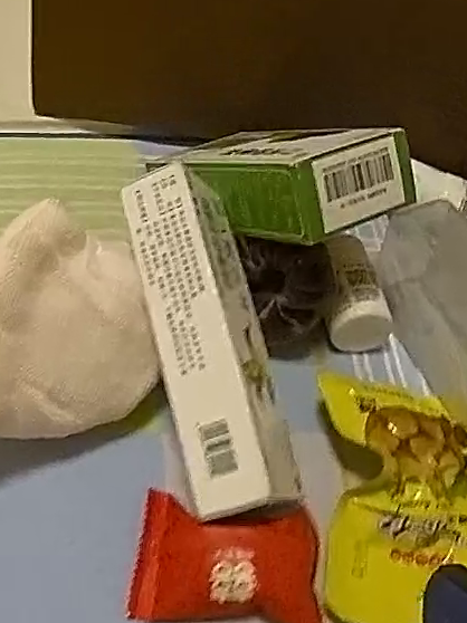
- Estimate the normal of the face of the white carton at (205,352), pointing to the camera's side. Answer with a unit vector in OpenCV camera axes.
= (-0.29, -0.25, -0.93)
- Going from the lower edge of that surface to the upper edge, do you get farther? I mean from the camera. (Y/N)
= Y
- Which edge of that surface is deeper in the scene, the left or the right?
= the left edge
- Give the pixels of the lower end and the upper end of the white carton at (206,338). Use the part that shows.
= (246,511) and (165,166)
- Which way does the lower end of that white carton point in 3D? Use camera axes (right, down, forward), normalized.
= (0.23, 0.92, -0.33)
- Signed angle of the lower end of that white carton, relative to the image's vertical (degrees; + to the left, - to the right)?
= -13
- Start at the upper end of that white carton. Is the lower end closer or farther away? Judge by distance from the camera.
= closer
